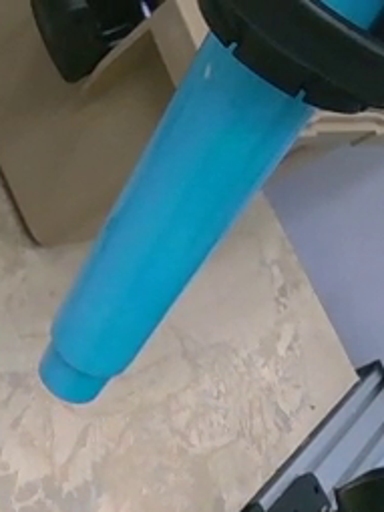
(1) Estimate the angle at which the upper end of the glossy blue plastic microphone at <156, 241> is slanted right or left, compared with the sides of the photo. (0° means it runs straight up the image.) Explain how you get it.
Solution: Ends: upper <263, 71>; lower <58, 397>
Result: Right by 32°
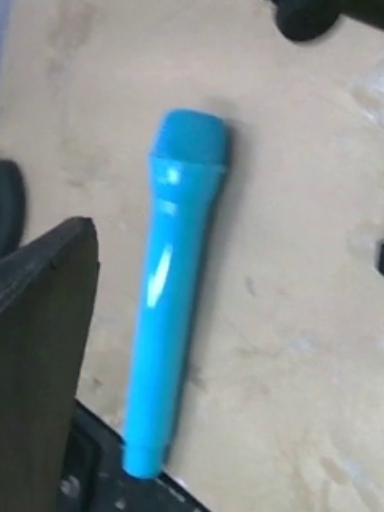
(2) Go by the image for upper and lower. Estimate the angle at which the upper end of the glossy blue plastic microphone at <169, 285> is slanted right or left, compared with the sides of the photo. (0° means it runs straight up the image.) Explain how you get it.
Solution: Ends: upper <196, 111>; lower <140, 478>
Result: Right by 9°
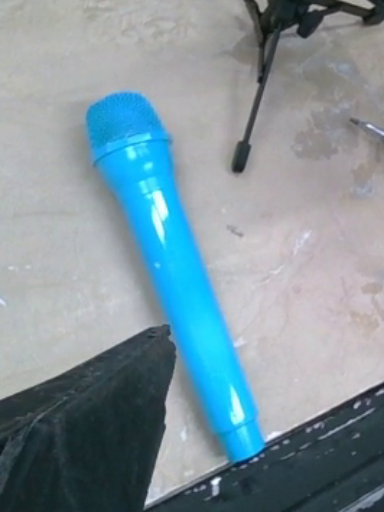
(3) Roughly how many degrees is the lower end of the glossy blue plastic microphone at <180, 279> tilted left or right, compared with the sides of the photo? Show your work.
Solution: Ends: lower <250, 457>; upper <109, 96>
Result: Right by 21°
